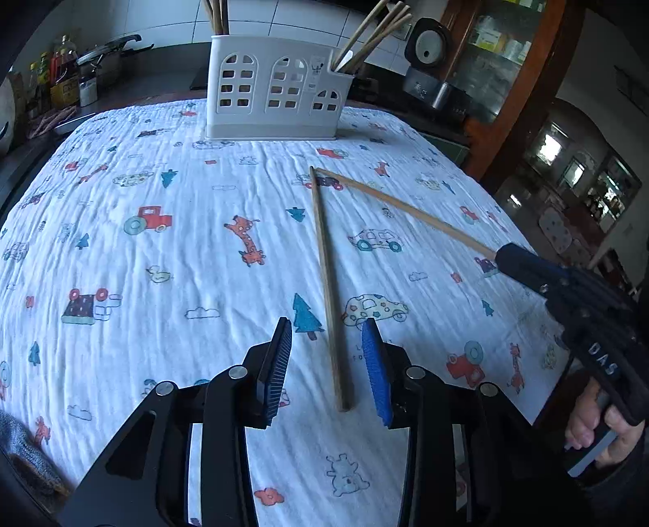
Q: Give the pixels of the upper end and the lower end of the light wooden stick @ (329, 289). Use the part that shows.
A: (313, 166) and (345, 411)
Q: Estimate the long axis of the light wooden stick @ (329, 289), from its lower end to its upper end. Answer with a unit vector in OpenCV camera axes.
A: [-0.10, -0.80, 0.59]
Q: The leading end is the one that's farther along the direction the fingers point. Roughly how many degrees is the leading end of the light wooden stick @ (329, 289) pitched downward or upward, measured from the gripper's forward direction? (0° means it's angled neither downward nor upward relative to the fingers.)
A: upward by 38°
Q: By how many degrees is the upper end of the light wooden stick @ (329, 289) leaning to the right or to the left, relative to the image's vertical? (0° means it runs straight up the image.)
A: to the left by 7°
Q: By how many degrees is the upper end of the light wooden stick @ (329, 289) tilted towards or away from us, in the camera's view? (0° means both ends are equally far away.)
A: away from us by 40°
